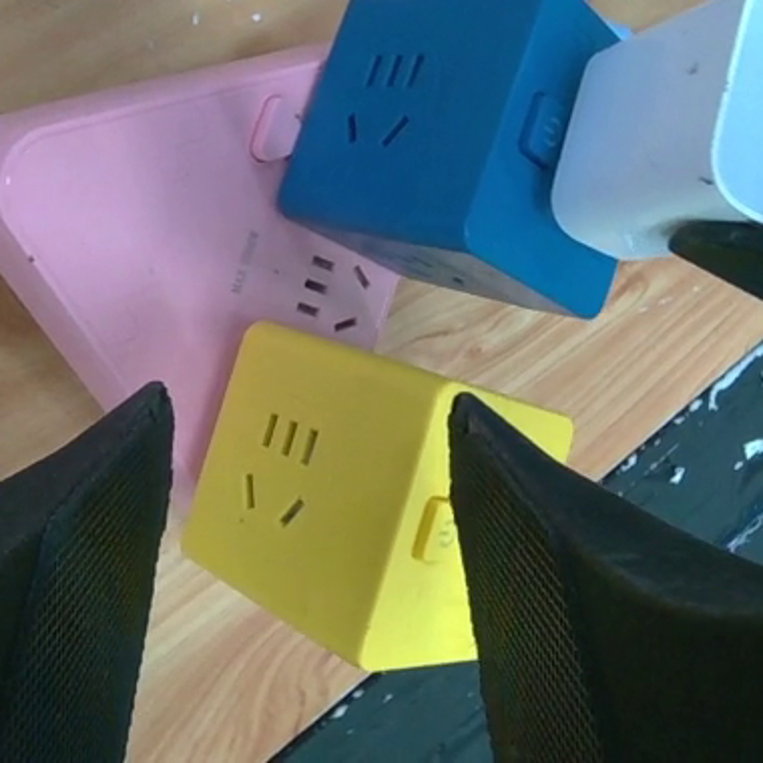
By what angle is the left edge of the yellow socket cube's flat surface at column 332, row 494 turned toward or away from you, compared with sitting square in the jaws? 42 deg away from me.
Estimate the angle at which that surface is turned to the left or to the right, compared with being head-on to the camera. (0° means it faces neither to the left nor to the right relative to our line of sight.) 41 deg to the left.
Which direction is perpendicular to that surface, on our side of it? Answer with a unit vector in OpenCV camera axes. (-0.61, -0.11, -0.78)
